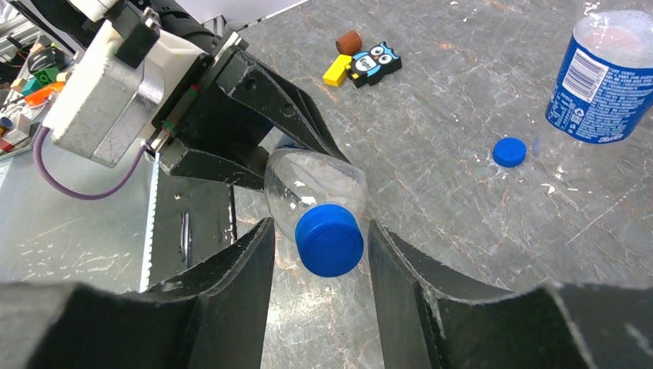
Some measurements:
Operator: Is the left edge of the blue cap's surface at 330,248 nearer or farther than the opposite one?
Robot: nearer
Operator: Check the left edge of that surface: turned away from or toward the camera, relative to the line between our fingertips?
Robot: toward the camera
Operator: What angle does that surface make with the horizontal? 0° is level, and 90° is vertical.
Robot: 59°
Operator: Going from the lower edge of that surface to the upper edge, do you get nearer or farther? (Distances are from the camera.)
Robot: nearer
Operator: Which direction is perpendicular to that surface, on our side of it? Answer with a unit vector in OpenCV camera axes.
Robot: (0.15, 0.36, -0.92)
